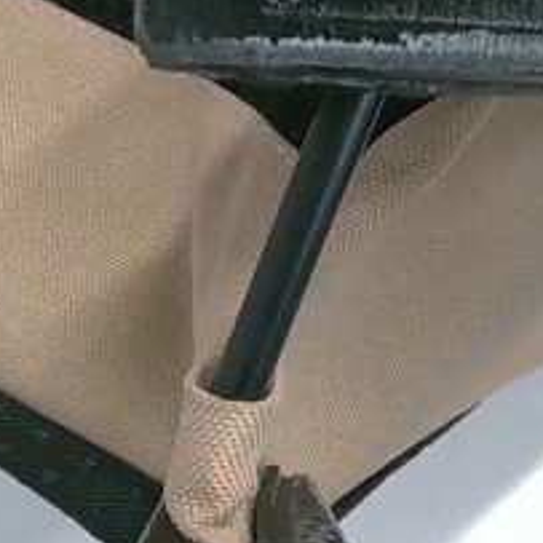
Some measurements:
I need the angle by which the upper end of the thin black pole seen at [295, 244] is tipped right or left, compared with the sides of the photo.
right by 21°
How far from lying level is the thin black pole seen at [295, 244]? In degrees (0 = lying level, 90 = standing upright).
43°
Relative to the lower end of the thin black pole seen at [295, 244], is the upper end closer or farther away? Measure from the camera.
closer
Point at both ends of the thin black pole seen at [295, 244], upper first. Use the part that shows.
[358, 80] and [234, 402]
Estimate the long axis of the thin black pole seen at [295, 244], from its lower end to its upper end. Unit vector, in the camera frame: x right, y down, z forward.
x=0.35, y=-0.91, z=-0.24
